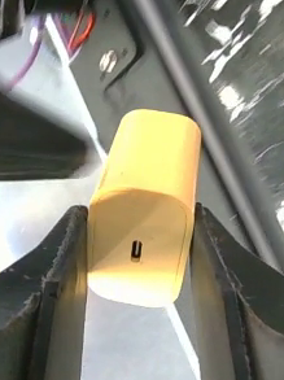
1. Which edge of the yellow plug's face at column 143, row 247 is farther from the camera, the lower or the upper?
lower
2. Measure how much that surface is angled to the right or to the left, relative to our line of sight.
8 deg left
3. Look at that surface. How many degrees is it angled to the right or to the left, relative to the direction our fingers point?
7 deg left
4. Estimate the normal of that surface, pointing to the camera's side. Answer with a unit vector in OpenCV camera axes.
[-0.11, 0.52, -0.85]
